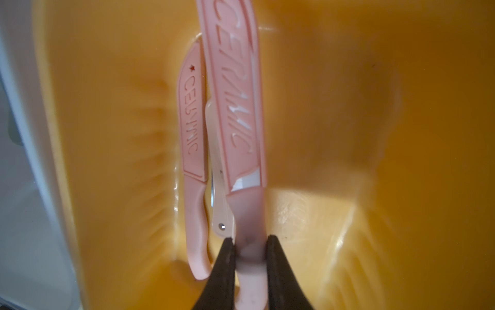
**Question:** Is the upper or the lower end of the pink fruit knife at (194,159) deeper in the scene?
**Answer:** Lower

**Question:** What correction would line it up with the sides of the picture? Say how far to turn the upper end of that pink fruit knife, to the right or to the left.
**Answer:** Turn it 2 degrees right

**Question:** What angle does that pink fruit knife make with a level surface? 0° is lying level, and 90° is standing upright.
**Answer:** 1 degree

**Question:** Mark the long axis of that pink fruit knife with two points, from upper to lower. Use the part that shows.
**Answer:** (190,40) and (197,280)

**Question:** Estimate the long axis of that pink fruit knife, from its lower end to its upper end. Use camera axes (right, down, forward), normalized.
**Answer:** (0.05, -0.96, -0.27)

